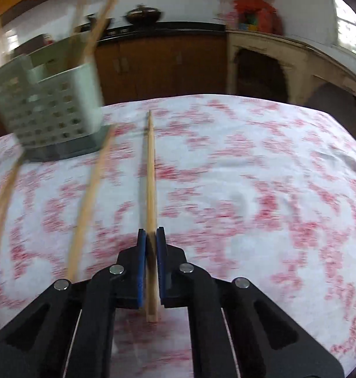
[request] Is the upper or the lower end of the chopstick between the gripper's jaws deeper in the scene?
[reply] upper
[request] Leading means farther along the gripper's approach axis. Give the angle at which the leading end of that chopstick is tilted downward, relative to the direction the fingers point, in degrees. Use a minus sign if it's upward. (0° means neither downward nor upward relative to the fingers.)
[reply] -35
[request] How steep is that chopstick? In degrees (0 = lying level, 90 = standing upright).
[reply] 0°
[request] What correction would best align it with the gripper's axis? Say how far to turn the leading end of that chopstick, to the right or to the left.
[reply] 0°
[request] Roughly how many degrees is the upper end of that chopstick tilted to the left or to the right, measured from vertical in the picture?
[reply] 0°
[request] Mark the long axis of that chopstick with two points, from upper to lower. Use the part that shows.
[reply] 150,110 and 152,322
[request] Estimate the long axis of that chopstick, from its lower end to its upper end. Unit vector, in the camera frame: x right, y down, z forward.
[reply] (-0.10, -0.76, 0.64)
